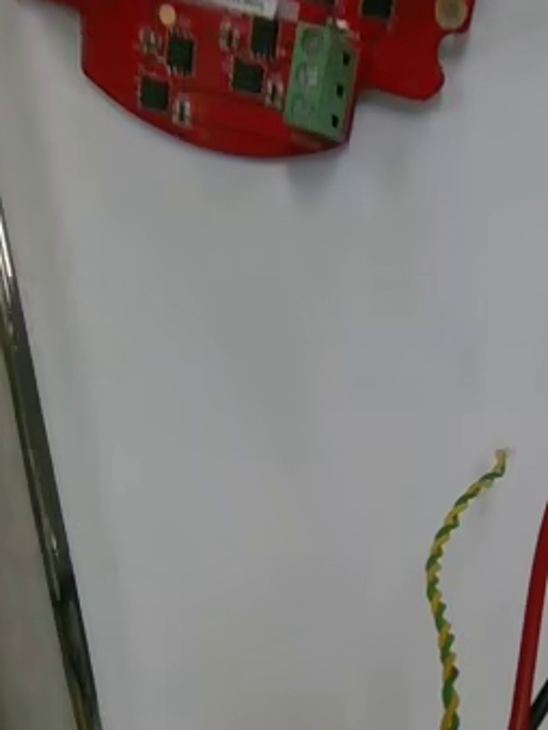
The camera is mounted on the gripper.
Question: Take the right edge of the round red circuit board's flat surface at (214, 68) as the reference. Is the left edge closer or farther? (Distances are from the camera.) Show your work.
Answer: Normal (right, down, forward): [-0.27, 0.12, -0.96]
Result: Farther.

